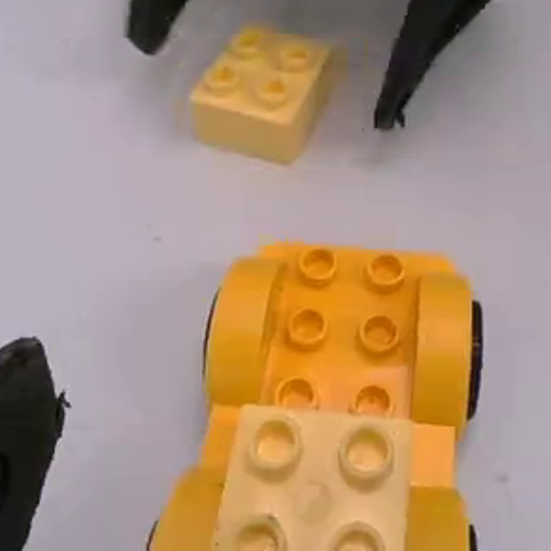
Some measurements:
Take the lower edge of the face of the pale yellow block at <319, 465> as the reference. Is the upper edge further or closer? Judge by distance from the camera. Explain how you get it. Normal (right, down, forward): x=-0.11, y=-0.52, z=-0.85
Result: Further.
